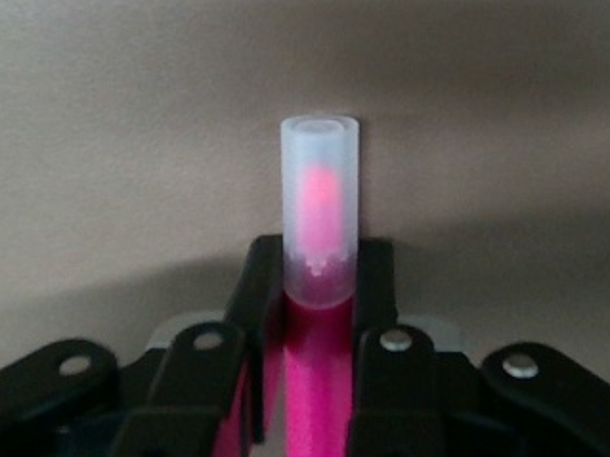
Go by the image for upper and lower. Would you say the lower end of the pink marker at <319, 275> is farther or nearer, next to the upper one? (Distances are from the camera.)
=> Farther.
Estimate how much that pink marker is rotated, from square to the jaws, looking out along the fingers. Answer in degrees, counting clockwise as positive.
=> 1
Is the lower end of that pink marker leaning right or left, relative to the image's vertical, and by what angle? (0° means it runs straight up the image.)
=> 0°.
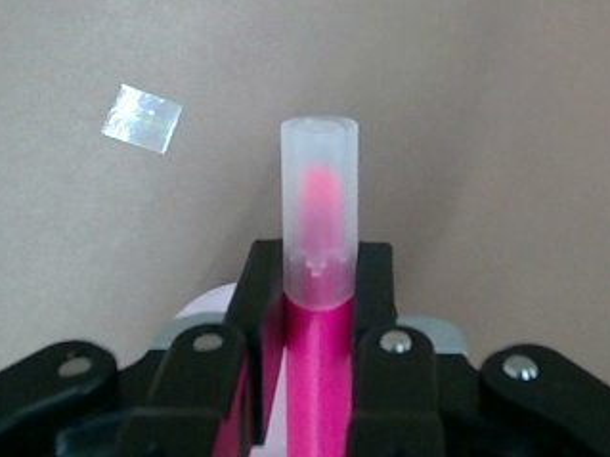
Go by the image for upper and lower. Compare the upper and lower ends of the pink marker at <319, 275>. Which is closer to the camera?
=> The upper end.
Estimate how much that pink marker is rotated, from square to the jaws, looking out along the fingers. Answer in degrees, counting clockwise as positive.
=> 0
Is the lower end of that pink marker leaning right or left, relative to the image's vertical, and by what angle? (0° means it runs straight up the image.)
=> 0°.
